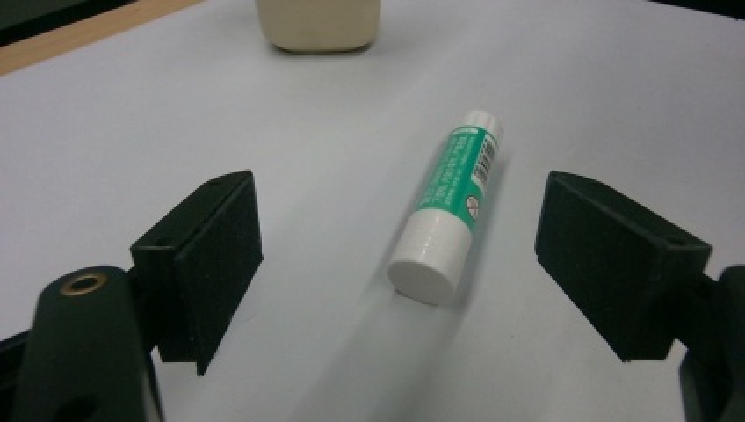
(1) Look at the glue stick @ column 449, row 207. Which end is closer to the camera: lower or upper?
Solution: lower
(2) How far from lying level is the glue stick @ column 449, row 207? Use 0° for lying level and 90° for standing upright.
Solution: 2°
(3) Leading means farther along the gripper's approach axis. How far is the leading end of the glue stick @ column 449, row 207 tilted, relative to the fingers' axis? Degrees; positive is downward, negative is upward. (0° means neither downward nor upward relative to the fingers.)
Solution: -34
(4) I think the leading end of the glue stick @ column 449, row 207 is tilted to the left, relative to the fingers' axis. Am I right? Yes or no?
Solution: no
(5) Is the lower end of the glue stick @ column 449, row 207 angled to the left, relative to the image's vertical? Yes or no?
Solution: yes
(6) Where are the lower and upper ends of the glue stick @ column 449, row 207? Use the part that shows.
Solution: column 414, row 299 and column 485, row 112
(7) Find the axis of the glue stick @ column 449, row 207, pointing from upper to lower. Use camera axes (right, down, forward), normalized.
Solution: [-0.39, 0.73, -0.57]
